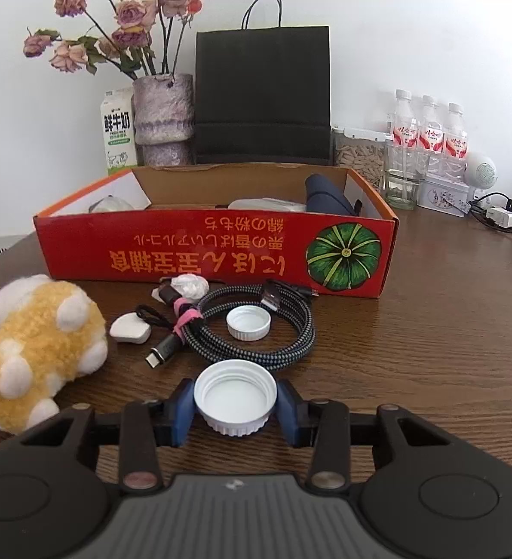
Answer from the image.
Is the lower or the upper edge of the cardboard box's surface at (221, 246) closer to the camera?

The upper edge

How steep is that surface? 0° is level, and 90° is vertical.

87 degrees

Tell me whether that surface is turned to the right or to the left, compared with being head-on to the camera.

To the left

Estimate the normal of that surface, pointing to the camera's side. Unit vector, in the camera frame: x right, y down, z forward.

x=-0.11, y=0.54, z=-0.83

